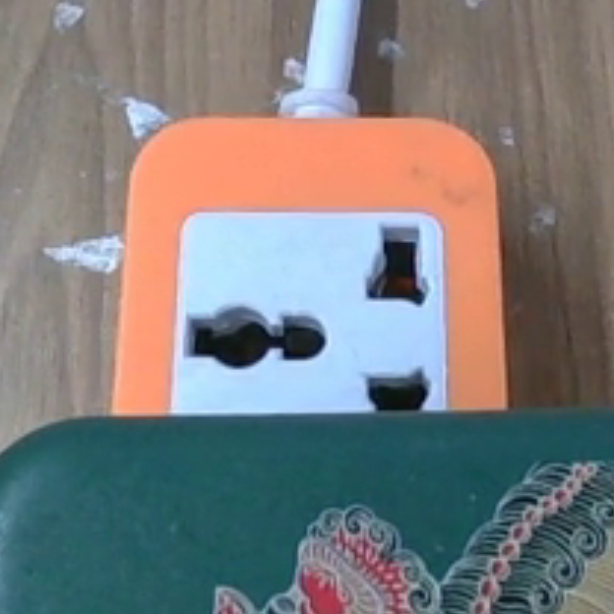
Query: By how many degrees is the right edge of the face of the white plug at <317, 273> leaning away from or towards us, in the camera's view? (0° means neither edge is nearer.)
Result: 3 deg towards us
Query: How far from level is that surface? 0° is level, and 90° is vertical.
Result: 0 deg
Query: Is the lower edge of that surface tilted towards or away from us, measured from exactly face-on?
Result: Towards us
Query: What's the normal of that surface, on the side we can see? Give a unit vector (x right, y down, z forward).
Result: (-0.06, -0.30, -0.95)
